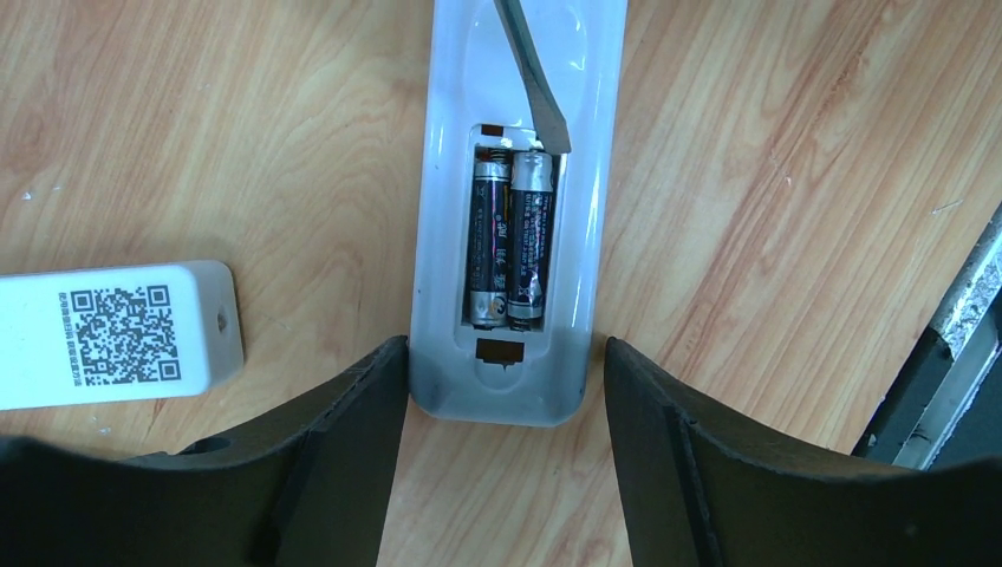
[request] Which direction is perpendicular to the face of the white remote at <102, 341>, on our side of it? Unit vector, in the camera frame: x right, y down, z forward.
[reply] x=-0.01, y=0.11, z=-0.99
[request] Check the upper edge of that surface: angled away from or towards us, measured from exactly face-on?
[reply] Towards
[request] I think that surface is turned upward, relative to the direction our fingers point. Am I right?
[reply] Yes
